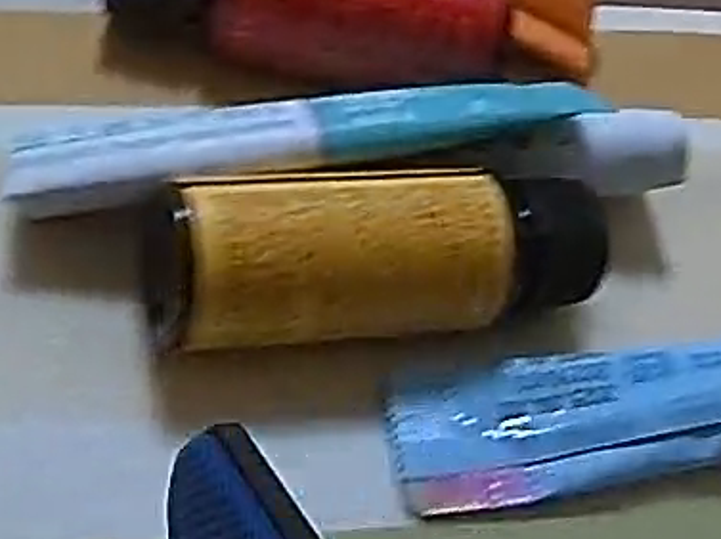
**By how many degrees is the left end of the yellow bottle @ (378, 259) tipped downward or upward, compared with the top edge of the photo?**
5° down

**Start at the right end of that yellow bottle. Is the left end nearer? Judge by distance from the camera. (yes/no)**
yes

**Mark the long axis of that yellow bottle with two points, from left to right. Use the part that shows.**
(140, 278) and (612, 235)

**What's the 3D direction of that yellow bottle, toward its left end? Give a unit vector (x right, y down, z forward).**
[-0.91, 0.07, -0.42]

